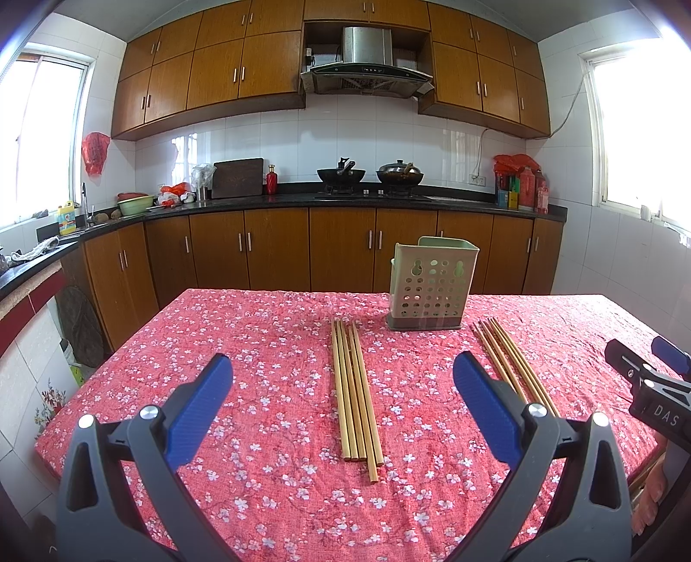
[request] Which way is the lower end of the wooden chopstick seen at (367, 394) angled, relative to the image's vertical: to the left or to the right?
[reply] to the right
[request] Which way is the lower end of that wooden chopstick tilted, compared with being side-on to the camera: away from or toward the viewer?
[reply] toward the viewer
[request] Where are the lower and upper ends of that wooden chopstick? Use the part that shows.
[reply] (381, 465) and (353, 322)
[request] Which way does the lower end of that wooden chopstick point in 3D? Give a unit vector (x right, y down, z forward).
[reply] (0.07, 0.35, -0.93)
